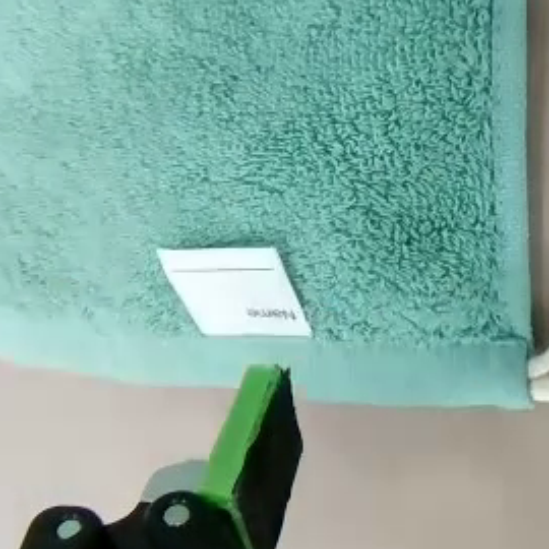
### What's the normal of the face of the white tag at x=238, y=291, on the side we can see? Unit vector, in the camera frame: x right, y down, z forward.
x=-0.38, y=0.47, z=-0.80

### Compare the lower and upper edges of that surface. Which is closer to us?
upper

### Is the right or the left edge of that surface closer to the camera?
right

